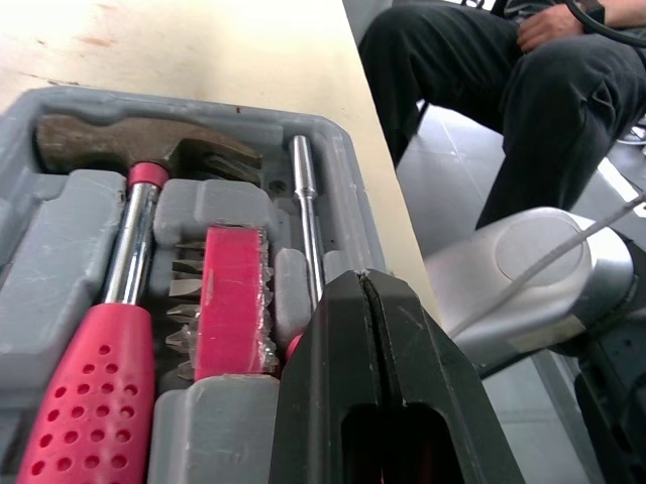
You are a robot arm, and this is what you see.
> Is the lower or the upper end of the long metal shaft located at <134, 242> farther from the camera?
the upper end
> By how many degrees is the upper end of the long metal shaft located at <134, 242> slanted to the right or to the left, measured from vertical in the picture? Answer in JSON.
{"direction": "right", "degrees": 12}
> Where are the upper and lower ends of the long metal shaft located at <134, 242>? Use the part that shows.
<146, 182> and <121, 304>
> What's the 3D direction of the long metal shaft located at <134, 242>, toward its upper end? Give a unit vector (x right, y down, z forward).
x=-0.11, y=-0.80, z=0.59
